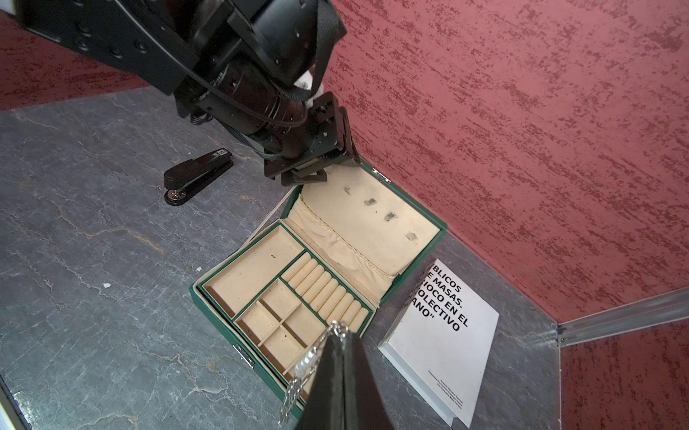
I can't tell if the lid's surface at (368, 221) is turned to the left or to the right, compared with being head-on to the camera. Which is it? Left
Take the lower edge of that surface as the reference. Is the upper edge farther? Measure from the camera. No
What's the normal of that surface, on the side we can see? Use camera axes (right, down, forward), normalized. [-0.43, 0.24, -0.87]
